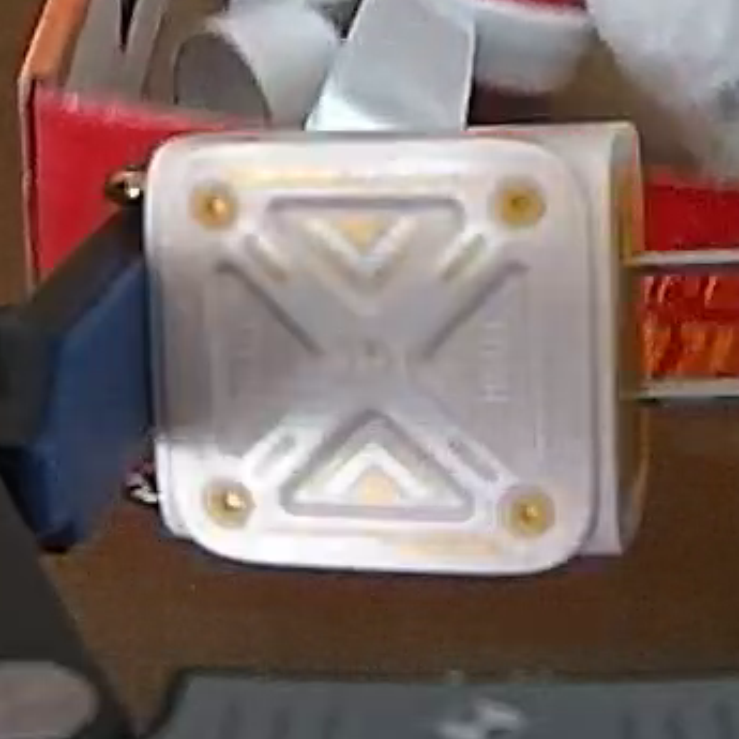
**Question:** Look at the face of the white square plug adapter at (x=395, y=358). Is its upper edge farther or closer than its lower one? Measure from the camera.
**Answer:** closer

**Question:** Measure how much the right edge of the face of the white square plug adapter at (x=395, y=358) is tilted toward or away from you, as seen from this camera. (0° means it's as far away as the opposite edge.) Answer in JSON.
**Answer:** {"direction": "toward", "degrees": 6}

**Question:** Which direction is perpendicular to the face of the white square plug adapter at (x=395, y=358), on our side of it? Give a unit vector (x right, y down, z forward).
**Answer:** [-0.13, 0.21, -0.97]

